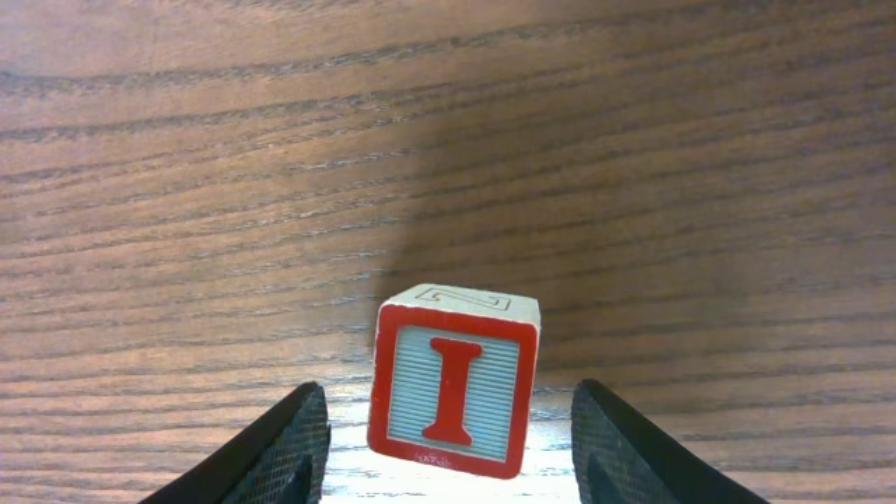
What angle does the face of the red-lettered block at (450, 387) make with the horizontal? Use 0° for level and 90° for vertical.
2°
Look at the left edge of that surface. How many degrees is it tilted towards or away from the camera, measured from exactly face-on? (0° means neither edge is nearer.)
9° away
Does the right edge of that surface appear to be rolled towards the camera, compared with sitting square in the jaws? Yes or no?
Yes
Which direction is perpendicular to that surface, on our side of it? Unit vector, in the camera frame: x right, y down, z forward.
(-0.16, 0.02, -0.99)
